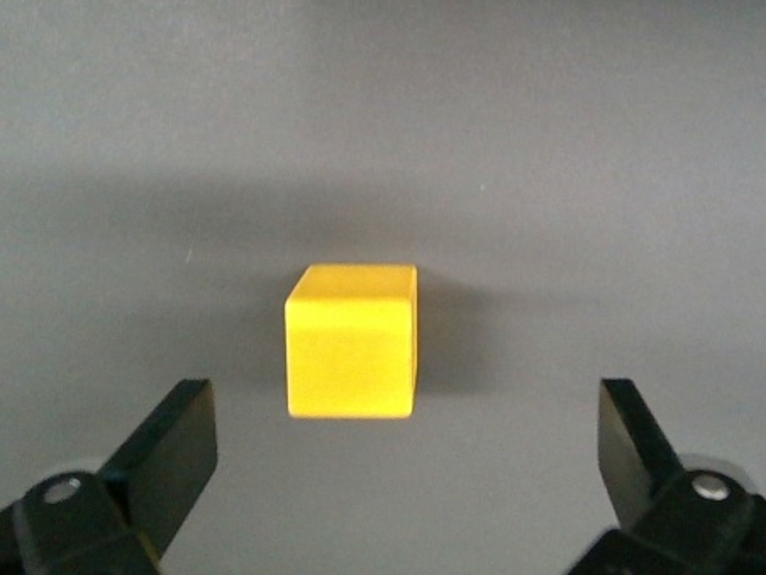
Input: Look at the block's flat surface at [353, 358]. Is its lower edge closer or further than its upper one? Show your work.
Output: Normal (right, down, forward): (-0.05, 0.30, -0.95)
Result: Further.
